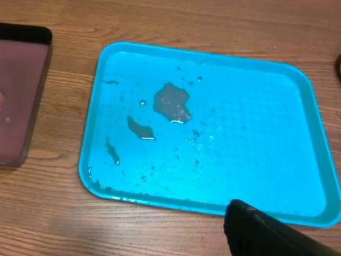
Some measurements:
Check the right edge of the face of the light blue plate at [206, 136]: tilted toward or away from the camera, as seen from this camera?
Away.
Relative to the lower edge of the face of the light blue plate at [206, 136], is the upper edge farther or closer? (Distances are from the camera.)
Farther.
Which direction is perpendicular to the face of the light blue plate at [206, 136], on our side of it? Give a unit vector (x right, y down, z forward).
(0.27, -0.40, -0.88)
